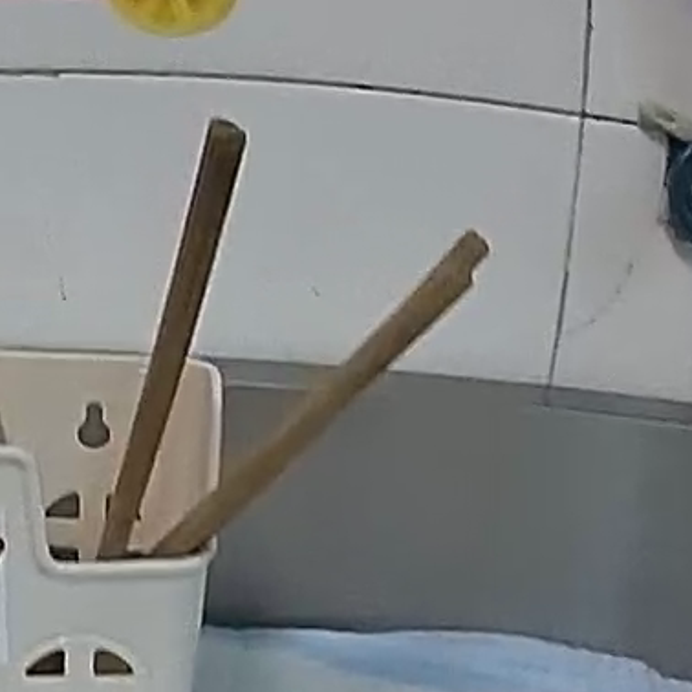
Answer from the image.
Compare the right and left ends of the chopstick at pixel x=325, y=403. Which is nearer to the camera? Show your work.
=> Ends: right x=485, y=240; left x=160, y=563
Axis, left to right (right, down, forward): (0.60, -0.61, -0.52)
Result: right
